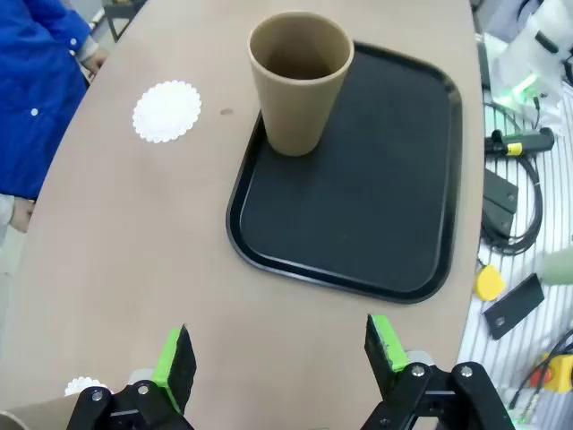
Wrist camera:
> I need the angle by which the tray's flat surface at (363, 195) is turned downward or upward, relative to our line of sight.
Upward by 18 degrees.
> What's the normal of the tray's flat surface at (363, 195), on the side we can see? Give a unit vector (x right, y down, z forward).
[0.03, -0.25, -0.97]
